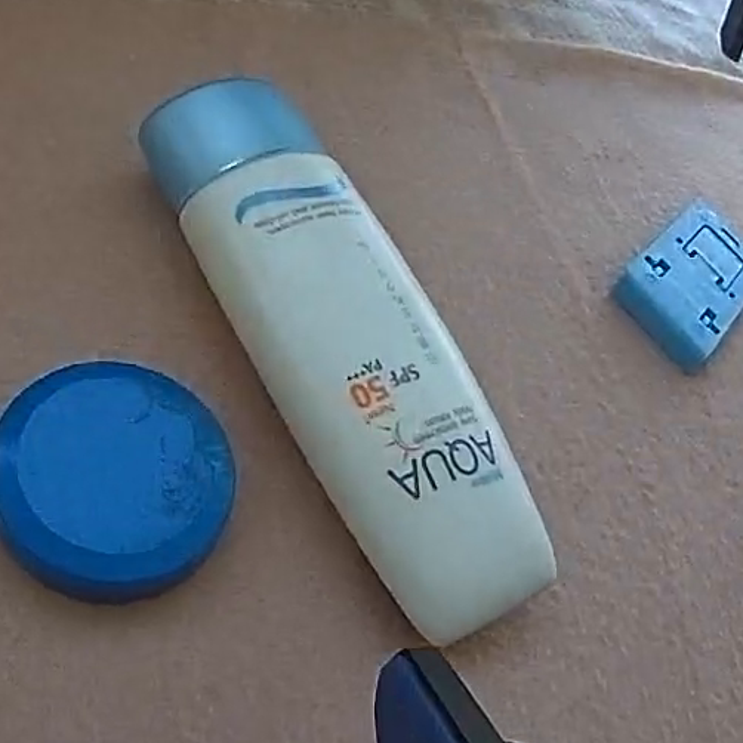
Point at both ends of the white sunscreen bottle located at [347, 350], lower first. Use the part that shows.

[489, 622] and [189, 86]

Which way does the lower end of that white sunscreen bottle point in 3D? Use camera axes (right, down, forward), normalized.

(0.47, 0.84, -0.28)

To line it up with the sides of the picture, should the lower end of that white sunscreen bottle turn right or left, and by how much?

Turn it 29° left

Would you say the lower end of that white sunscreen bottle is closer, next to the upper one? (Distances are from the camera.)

Yes

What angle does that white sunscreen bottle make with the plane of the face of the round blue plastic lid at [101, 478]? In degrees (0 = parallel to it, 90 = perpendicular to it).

3°

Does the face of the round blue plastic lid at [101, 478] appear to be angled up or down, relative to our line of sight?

Up

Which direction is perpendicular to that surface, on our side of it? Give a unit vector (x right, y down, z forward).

(0.34, -0.51, -0.79)

